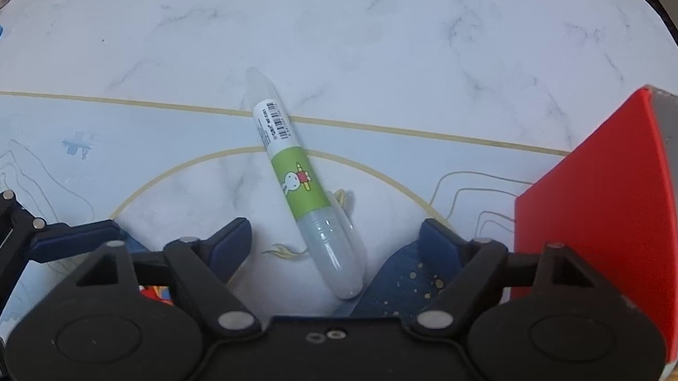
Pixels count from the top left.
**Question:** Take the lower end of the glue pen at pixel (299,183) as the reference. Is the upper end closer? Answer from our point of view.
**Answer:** no

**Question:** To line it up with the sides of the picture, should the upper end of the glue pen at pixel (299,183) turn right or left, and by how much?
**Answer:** turn it right by 25°

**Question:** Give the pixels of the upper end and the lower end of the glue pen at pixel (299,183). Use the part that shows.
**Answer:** (248,68) and (355,295)

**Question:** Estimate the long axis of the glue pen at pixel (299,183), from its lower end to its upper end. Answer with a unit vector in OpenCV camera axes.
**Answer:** (-0.44, -0.84, 0.31)

